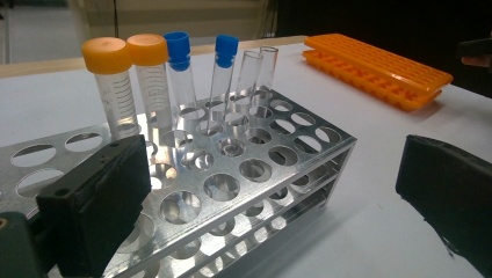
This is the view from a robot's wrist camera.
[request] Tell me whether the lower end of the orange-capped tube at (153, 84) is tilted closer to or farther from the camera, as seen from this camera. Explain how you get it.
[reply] Ends: lower (161, 130); upper (145, 34)
Axis, upper to lower (right, down, forward): (-0.07, 0.77, 0.63)
Result: farther from the camera
